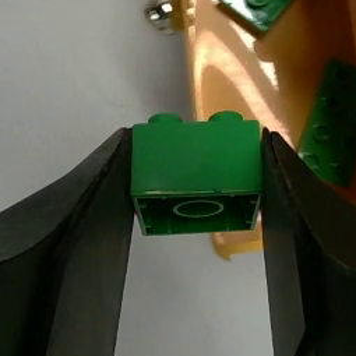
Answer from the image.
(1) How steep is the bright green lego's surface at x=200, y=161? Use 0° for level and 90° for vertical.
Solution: 23 deg
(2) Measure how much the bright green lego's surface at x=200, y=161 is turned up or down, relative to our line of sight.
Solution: 20 deg up
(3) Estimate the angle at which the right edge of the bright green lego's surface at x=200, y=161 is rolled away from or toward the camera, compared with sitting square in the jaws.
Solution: 0 deg
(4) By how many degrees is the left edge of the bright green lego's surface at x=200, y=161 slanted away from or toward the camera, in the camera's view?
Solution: 3 deg away
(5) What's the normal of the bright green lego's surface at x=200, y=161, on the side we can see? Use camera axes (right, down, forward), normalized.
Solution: (-0.08, -0.31, -0.95)
